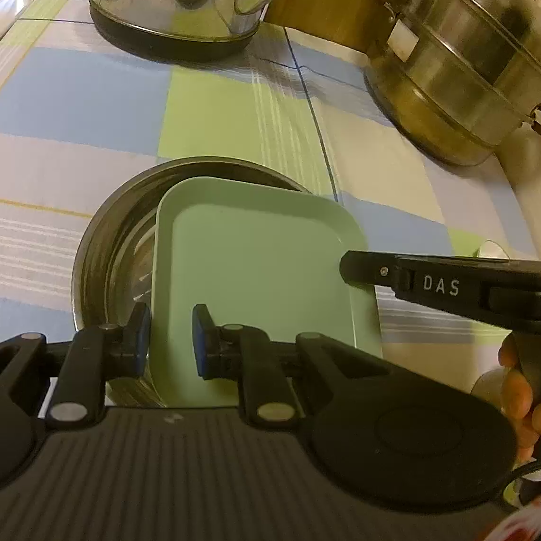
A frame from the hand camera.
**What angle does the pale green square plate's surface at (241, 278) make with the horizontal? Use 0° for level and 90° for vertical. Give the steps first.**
Normal (right, down, forward): (0.43, -0.37, -0.82)
Up: (0.40, -0.40, -0.83)
Result: 3 deg

